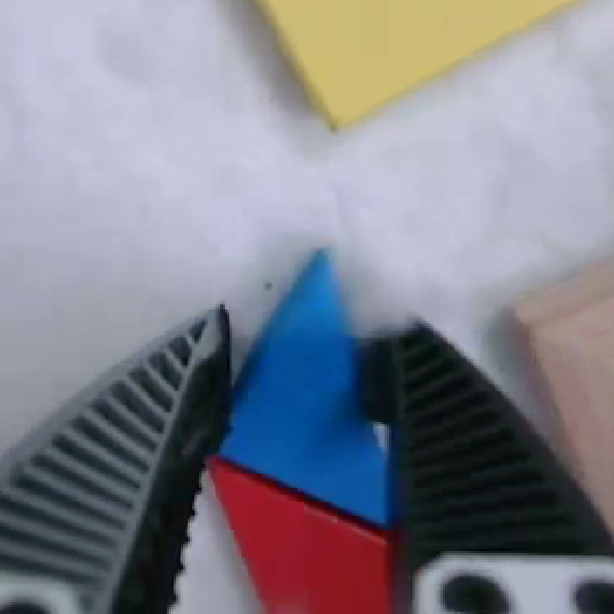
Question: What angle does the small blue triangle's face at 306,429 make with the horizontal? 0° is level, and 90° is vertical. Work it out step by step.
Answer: Normal (right, down, forward): x=0.06, y=0.41, z=-0.91
Up: x=0.02, y=0.40, z=-0.92
Result: 2 degrees

